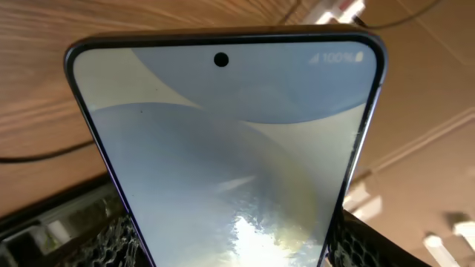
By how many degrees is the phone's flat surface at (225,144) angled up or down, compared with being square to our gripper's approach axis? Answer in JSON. {"direction": "down", "degrees": 6}
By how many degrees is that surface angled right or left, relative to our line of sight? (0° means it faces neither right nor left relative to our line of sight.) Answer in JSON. {"direction": "left", "degrees": 4}
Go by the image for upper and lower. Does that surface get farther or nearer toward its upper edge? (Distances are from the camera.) Nearer.
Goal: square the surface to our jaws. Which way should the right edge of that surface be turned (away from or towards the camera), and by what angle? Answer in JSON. {"turn": "away", "degrees": 1}
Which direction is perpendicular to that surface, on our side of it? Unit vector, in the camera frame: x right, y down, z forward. [-0.02, 0.53, -0.85]
